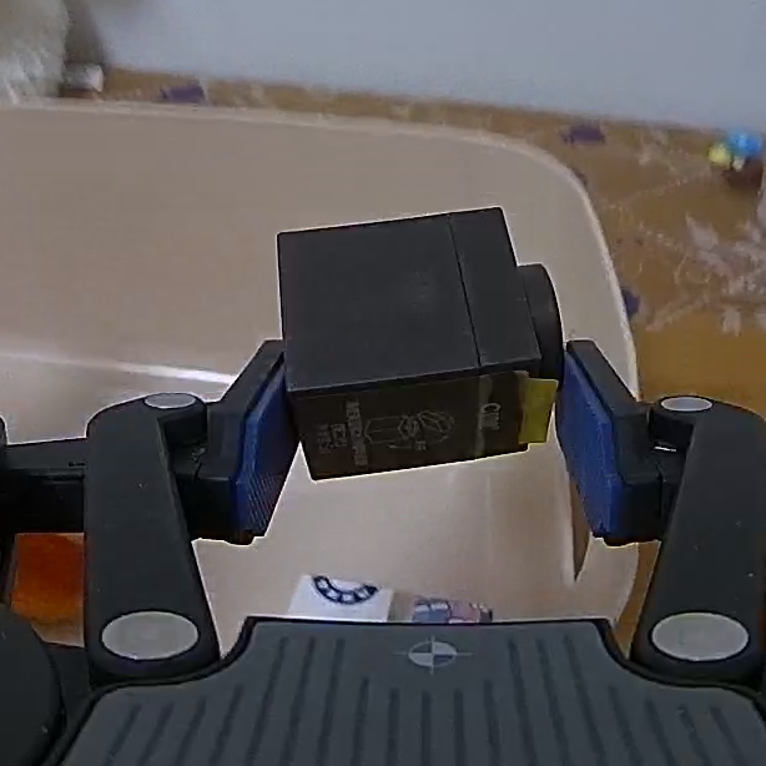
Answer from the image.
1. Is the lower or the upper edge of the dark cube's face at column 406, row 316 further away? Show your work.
Normal (right, down, forward): (-0.05, -0.60, -0.80)
Result: Upper
